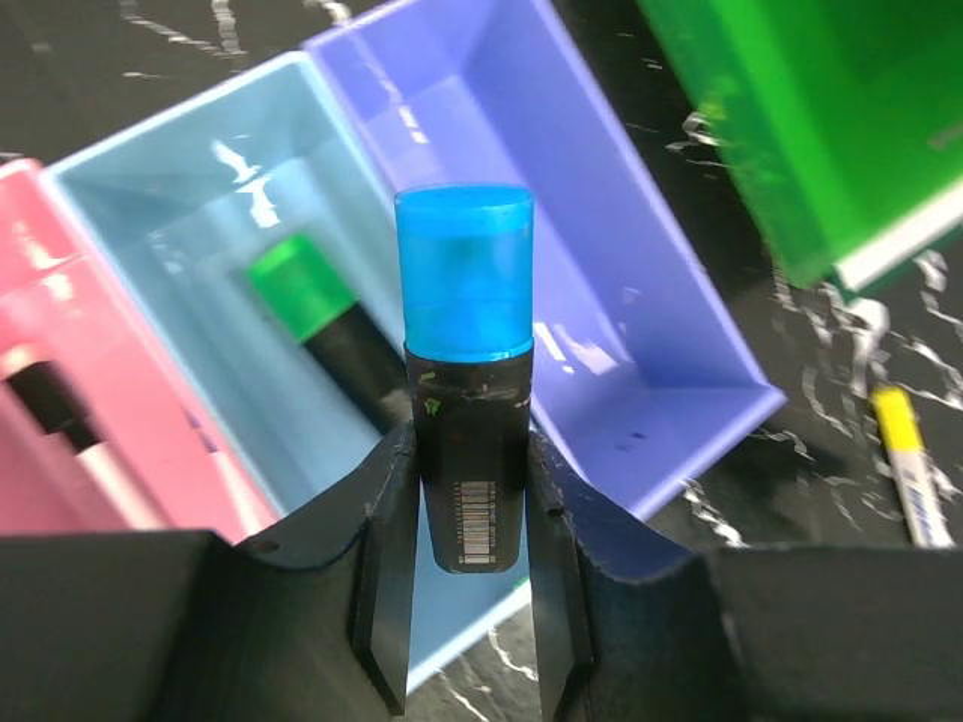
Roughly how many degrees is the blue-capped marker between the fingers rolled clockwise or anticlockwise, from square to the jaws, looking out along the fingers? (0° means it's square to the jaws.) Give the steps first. Ends: upper (461, 185); lower (480, 571)
Axis, lower to upper (right, down, forward): x=-0.03, y=-0.86, z=-0.50
Fingers: x=0.01, y=-0.76, z=0.66
Result: 3° anticlockwise
